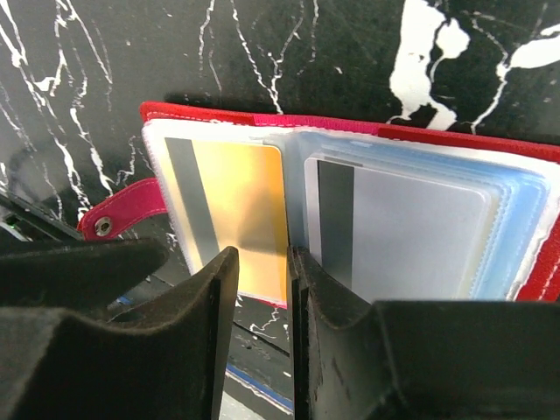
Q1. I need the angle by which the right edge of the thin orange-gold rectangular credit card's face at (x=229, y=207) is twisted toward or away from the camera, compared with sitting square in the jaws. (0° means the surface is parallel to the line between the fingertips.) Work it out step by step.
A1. Normal (right, down, forward): (-0.42, 0.57, -0.71)
Line between the fingertips: (1.00, 0.00, 0.03)
Result: 26° toward the camera

